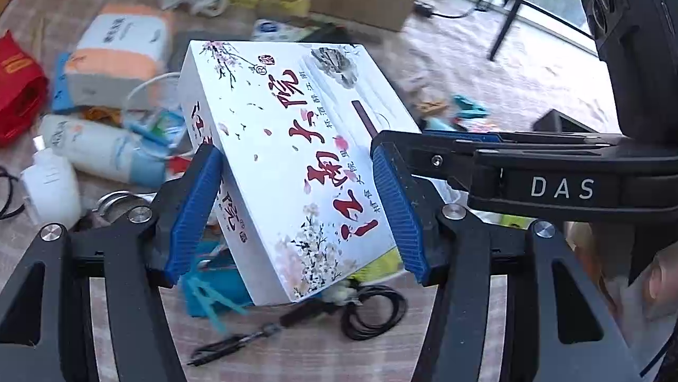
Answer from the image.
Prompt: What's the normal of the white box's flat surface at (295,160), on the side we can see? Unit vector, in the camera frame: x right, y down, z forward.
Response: (0.53, -0.33, -0.78)

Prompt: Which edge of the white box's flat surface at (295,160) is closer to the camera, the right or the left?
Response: The left edge

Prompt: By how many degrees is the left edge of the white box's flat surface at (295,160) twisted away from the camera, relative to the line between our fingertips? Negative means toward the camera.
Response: -26

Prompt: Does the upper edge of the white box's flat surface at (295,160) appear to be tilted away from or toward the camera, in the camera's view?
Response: Away from the camera

